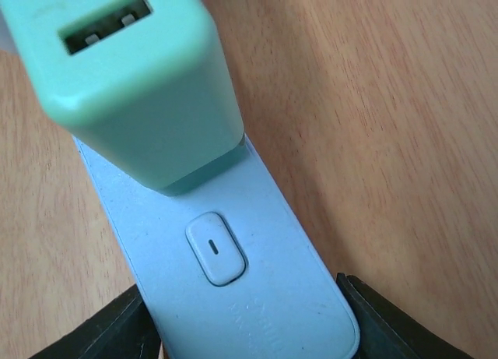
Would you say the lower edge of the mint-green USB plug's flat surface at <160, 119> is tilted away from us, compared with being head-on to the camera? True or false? True
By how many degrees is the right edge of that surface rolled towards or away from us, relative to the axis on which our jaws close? Away by 28°
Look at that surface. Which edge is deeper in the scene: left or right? Right
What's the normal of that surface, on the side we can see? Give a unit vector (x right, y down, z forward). [0.47, 0.83, -0.32]
